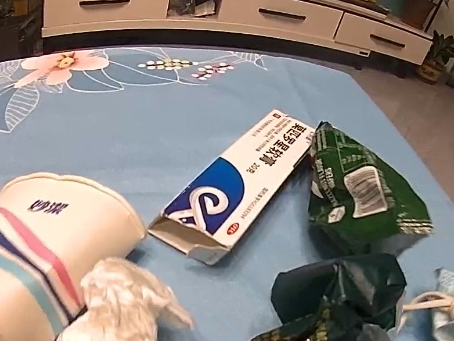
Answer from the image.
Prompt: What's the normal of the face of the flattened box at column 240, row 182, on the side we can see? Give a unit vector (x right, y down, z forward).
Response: x=0.15, y=-0.75, z=-0.64

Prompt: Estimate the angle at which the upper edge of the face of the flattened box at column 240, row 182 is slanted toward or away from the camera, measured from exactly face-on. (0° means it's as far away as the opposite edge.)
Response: 48° away

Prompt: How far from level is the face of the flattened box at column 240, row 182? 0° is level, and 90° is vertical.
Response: 3°

